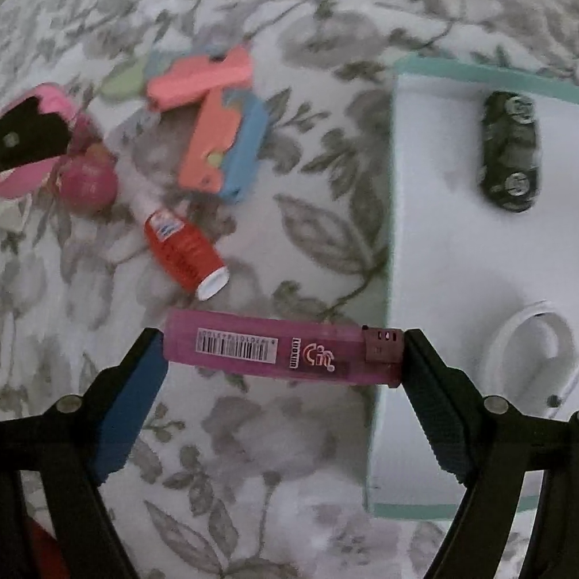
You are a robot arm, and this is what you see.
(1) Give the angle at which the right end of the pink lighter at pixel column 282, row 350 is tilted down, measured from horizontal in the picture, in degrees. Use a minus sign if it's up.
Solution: 6
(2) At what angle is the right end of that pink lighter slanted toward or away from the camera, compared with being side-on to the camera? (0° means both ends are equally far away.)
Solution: 3° toward.
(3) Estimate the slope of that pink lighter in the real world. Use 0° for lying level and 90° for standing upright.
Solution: 7°.
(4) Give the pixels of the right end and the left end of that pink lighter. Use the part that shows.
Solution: column 403, row 359 and column 162, row 332
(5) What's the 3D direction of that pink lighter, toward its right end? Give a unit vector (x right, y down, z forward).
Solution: [0.99, 0.10, -0.05]
